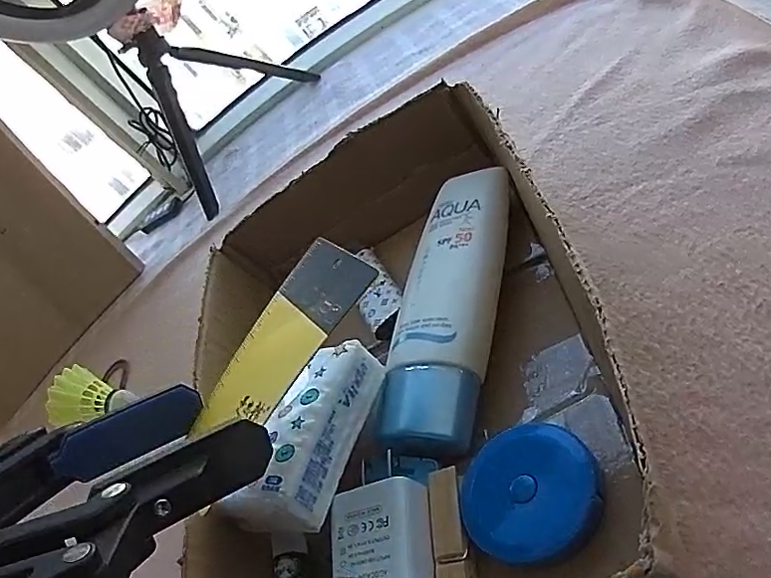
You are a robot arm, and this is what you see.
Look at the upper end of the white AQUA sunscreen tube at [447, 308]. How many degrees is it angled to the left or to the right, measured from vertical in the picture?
right by 12 degrees
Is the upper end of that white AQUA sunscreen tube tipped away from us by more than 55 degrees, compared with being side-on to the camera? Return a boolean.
false
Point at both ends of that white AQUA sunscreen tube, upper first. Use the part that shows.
[480, 163] and [417, 455]
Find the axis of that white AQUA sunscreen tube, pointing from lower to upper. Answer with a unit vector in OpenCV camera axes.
[0.22, -0.83, 0.51]
